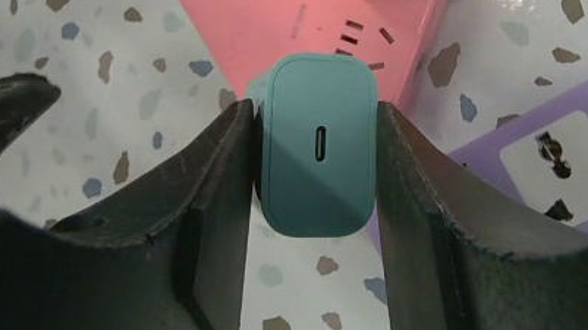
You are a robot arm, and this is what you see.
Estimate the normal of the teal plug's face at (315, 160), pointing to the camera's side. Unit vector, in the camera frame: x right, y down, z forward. x=0.13, y=0.03, z=-0.99
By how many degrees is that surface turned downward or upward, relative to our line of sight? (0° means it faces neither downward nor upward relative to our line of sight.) 2° down
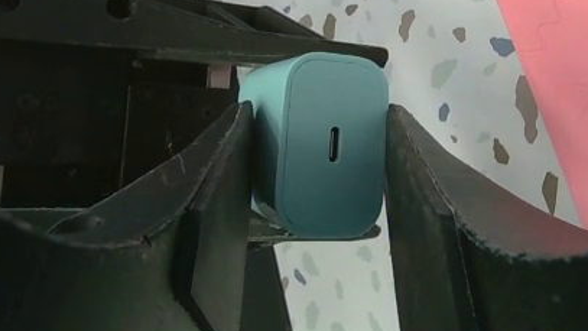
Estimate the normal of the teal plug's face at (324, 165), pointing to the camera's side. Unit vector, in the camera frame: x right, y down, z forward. x=0.27, y=0.06, z=-0.96
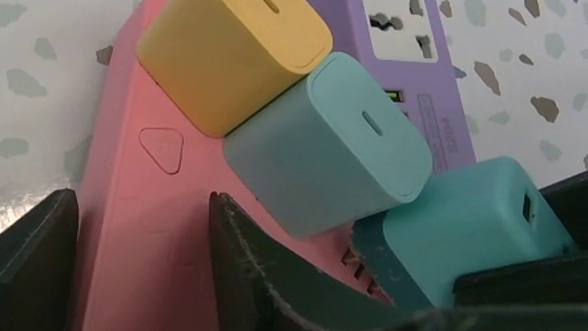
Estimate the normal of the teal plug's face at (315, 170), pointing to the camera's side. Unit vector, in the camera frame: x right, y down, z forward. x=-0.43, y=0.54, z=-0.73
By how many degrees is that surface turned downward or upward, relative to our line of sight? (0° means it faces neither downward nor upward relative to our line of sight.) 36° down
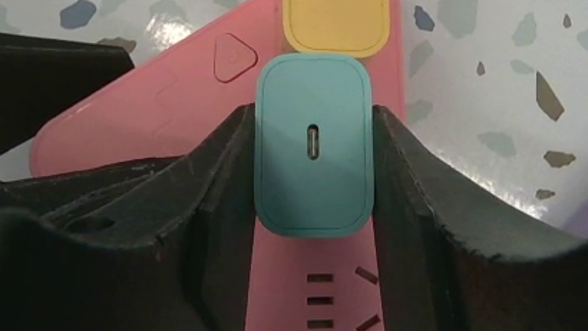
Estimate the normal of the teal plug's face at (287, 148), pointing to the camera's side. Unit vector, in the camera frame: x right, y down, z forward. x=-0.05, y=-0.03, z=-1.00
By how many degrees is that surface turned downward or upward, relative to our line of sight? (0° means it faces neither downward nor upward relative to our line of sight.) 4° up
